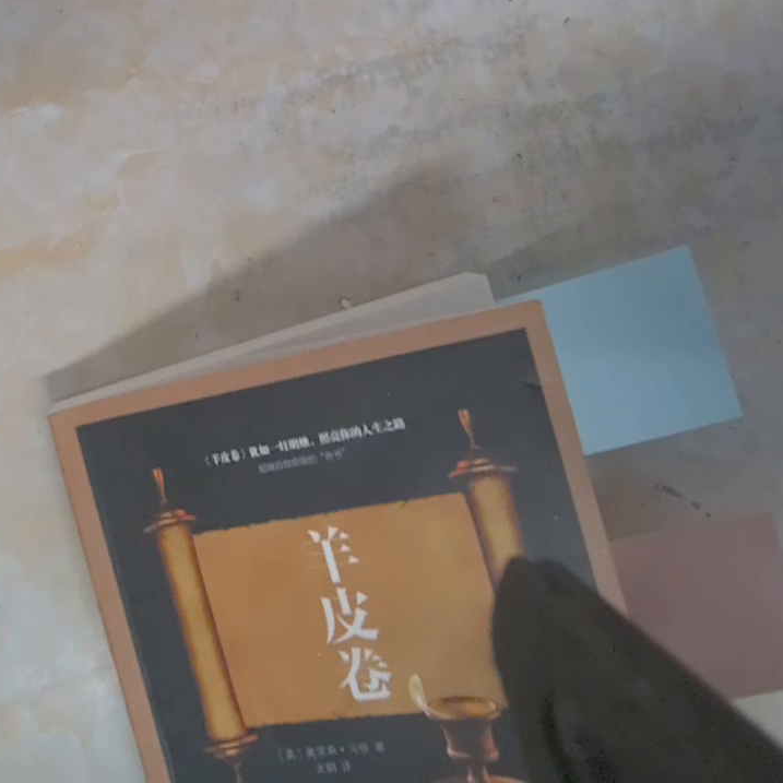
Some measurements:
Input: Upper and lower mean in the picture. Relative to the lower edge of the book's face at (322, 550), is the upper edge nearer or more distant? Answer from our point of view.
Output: Nearer.
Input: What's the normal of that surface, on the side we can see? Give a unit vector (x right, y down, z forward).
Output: [0.14, 0.36, -0.92]
